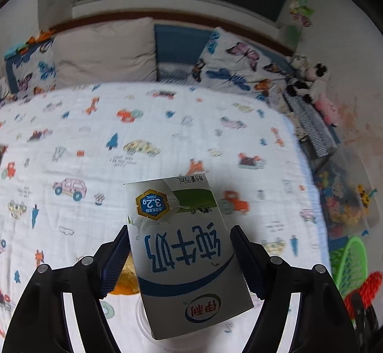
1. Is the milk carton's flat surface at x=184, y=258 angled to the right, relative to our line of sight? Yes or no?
yes
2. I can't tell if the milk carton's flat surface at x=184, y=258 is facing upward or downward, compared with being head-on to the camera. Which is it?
up
